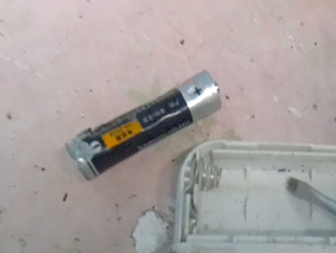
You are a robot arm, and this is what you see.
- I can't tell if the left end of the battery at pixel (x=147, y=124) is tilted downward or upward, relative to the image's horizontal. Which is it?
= down
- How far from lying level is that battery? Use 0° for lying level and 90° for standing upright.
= 2°
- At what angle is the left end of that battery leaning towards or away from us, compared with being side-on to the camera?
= towards by 6°
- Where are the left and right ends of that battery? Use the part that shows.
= (x=74, y=161) and (x=219, y=87)
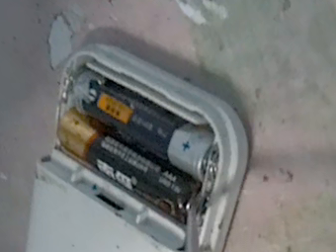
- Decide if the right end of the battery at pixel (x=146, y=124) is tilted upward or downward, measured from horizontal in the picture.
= down
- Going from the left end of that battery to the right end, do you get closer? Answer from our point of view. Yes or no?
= yes
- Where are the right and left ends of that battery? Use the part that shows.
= (x=215, y=163) and (x=75, y=84)
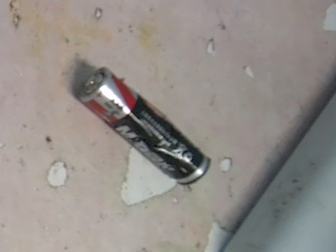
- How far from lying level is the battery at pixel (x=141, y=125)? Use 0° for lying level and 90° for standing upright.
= 1°
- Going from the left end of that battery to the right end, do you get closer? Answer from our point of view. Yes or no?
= no
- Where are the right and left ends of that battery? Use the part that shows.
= (x=199, y=178) and (x=88, y=77)
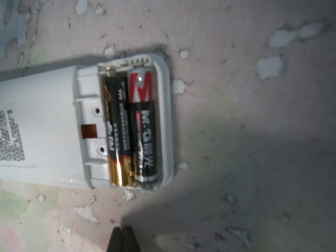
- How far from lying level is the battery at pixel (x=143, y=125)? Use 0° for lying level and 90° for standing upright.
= 2°
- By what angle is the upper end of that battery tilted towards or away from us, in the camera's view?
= towards by 10°
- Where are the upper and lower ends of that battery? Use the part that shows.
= (x=139, y=67) and (x=147, y=182)
